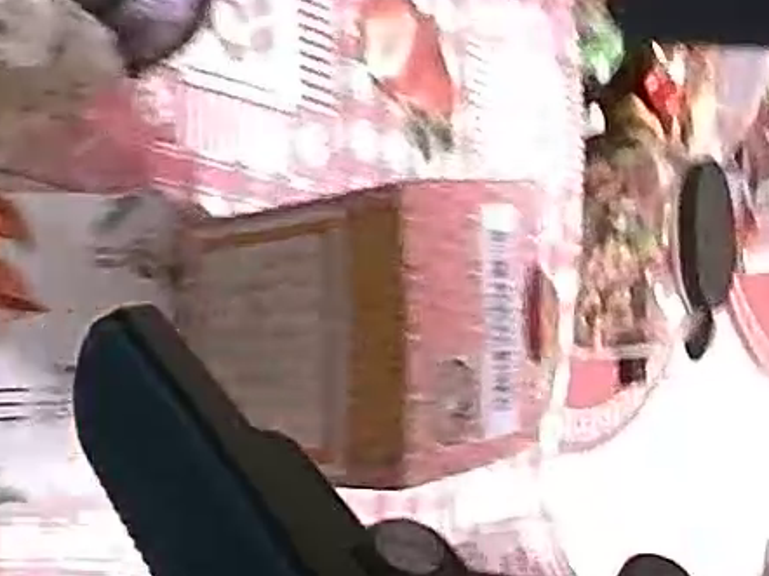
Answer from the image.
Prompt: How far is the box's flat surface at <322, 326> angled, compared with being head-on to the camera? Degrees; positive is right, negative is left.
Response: -40

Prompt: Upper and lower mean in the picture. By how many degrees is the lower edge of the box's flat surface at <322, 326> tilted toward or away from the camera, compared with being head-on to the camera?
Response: away by 4 deg

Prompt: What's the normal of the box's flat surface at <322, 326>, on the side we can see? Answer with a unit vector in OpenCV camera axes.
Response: (-0.60, 0.04, -0.80)

